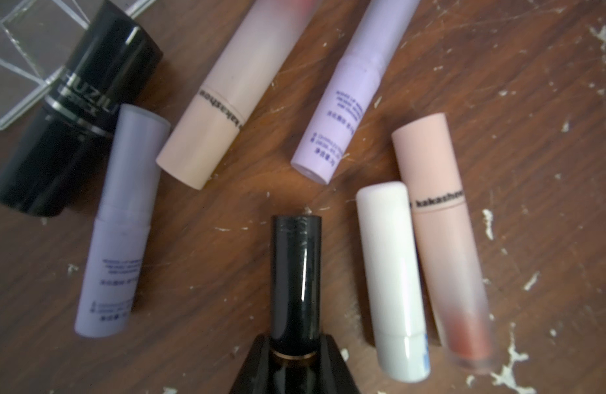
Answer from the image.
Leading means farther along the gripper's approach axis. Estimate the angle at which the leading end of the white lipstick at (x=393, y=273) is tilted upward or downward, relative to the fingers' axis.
65° upward
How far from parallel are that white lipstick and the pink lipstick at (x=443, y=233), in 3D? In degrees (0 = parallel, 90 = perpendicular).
9°
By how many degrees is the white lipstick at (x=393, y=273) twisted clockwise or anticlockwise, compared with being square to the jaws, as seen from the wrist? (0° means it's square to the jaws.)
8° anticlockwise
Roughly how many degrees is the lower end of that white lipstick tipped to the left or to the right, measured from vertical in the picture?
6° to the right
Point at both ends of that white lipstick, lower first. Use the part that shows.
(x=405, y=382) and (x=383, y=183)
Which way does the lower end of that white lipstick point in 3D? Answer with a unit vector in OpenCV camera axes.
[0.13, 0.99, -0.03]
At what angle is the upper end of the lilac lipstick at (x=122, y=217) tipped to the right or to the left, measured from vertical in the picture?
12° to the right
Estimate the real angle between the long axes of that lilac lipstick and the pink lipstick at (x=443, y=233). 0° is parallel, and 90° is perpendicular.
32°
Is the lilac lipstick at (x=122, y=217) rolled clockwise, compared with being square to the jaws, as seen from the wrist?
yes
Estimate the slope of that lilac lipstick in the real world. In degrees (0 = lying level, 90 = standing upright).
1°
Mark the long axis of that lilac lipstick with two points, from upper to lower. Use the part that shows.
(x=146, y=110) and (x=96, y=337)
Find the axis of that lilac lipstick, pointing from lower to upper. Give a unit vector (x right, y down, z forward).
[0.27, -0.96, 0.03]
